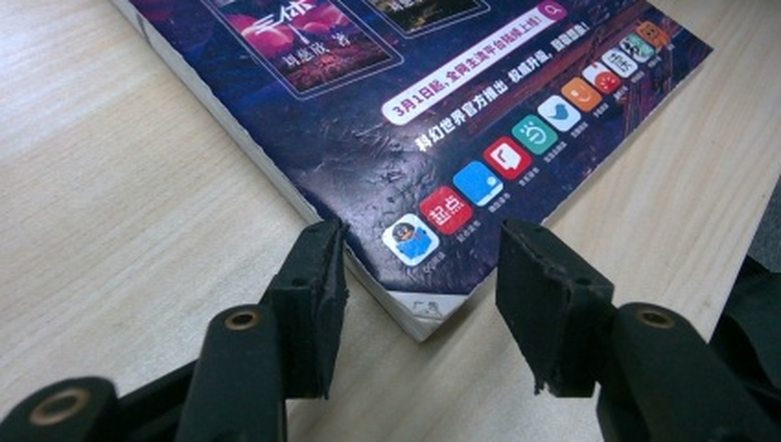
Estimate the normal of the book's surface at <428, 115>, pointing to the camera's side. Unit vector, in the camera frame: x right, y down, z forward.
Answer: [0.14, -0.41, -0.90]
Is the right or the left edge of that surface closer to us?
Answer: Left.
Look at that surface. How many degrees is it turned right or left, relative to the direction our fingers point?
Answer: 11 degrees right.
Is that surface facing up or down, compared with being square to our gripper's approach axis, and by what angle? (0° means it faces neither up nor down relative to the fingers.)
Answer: 42 degrees up.
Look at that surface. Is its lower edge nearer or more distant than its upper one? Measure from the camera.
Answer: Nearer.
